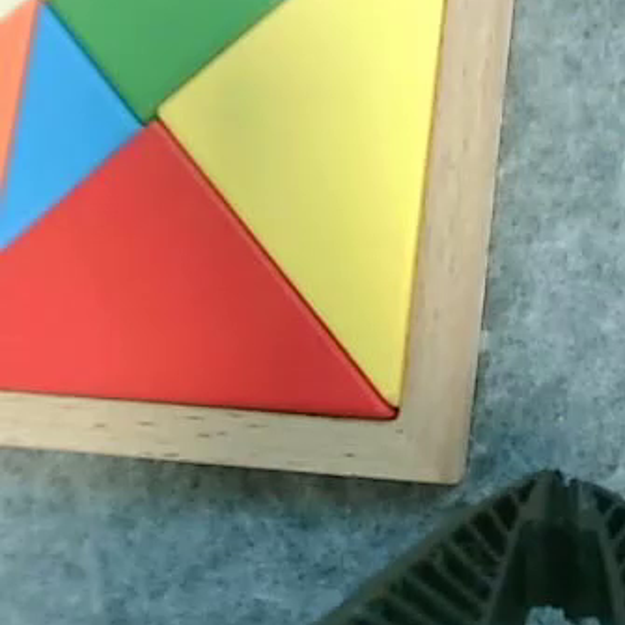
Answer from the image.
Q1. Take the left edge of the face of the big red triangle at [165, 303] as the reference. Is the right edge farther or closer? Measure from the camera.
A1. closer

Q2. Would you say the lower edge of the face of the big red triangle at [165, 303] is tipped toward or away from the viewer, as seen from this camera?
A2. toward

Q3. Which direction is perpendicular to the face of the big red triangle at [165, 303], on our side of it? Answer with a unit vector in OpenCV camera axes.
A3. [-0.43, -0.17, -0.89]

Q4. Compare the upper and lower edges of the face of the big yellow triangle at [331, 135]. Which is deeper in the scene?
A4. upper

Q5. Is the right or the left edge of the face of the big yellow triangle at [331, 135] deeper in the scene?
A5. left

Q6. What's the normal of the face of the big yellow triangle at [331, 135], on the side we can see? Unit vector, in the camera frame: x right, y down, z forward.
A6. [-0.40, -0.18, -0.90]

